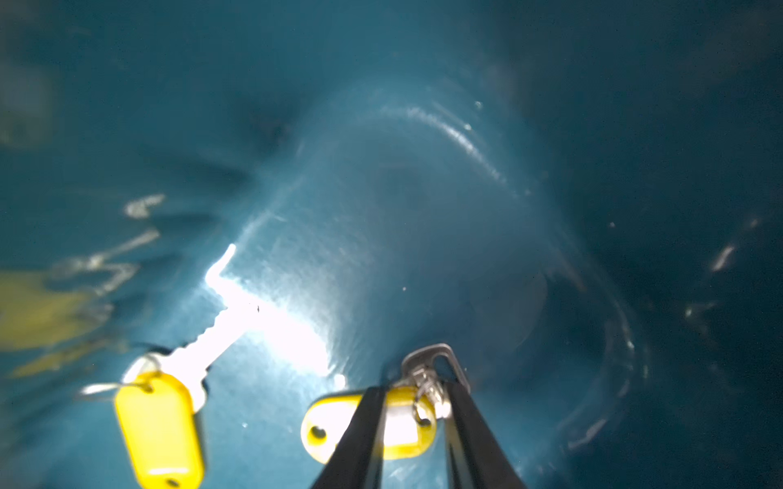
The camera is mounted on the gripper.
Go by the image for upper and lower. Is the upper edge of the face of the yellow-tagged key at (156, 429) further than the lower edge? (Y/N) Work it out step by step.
Normal (right, down, forward): x=0.07, y=0.16, z=-0.98
Result: N
